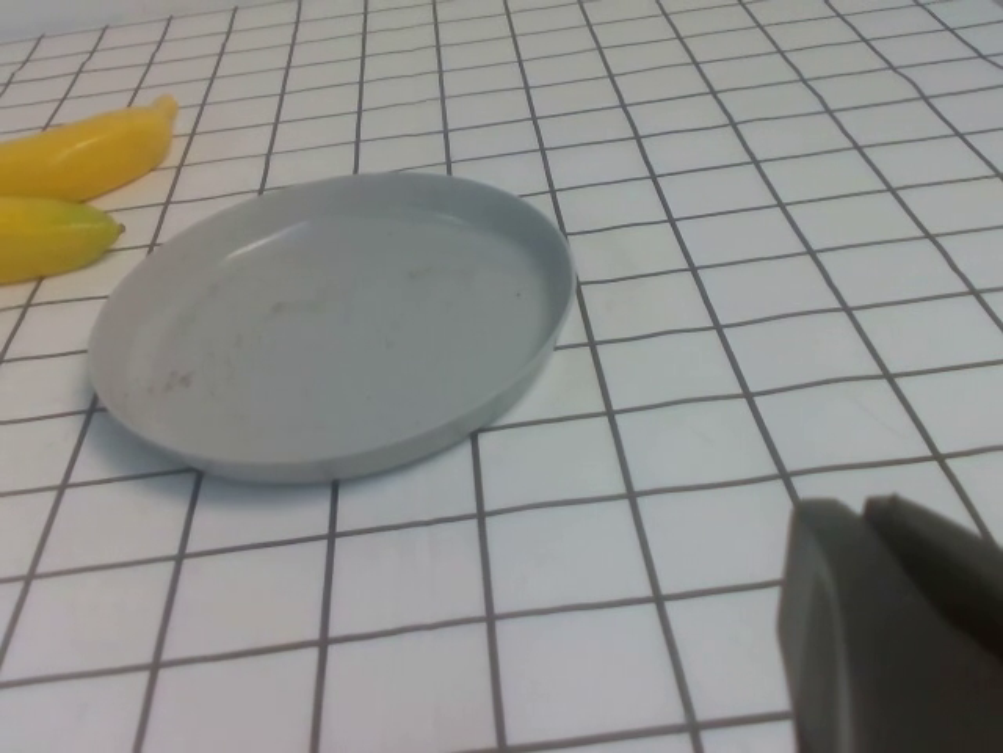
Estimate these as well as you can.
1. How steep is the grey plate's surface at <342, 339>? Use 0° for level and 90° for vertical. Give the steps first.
Normal (right, down, forward): (-0.10, -0.76, -0.65)
Up: (-0.10, -0.77, -0.64)
Result: 1°.
